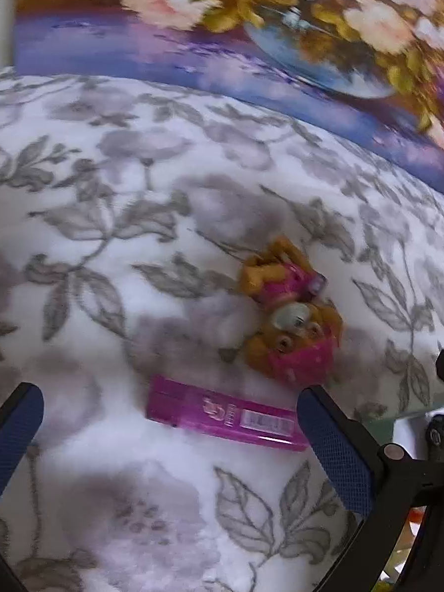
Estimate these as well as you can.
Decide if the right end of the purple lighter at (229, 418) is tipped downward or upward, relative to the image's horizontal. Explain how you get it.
Ends: right (312, 435); left (146, 394)
Result: down
